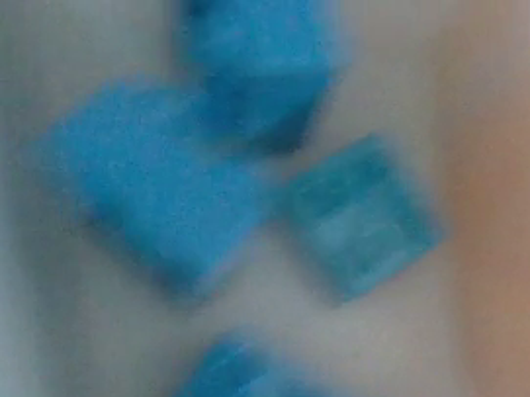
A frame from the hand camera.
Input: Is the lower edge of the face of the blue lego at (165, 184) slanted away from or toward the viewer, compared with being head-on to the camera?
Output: toward
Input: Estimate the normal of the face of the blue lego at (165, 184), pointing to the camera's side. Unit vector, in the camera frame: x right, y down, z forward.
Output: x=0.13, y=-0.25, z=-0.96
